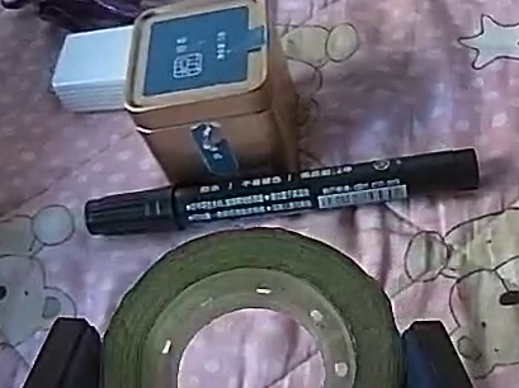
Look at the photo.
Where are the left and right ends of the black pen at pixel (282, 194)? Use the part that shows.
(84, 219) and (479, 167)
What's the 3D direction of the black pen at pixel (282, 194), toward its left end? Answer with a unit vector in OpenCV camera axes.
(-0.98, 0.13, 0.17)
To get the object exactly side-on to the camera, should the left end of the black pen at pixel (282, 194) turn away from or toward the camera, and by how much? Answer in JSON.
{"turn": "toward", "degrees": 9}
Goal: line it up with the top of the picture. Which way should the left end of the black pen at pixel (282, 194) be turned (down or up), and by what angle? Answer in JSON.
{"turn": "up", "degrees": 8}
